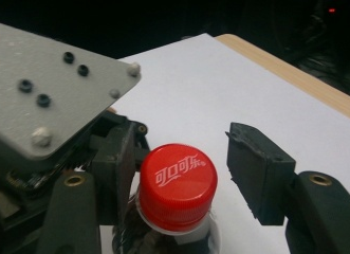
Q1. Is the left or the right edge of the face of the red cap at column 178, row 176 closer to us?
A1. the left edge

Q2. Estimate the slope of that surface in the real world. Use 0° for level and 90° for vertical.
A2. 6 degrees

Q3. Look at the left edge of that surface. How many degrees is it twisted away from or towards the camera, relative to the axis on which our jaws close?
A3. towards the camera by 5 degrees

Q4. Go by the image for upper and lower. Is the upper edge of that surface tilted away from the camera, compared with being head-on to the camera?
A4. yes

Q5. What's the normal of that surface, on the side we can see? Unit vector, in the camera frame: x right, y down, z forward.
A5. [0.14, -0.72, -0.68]

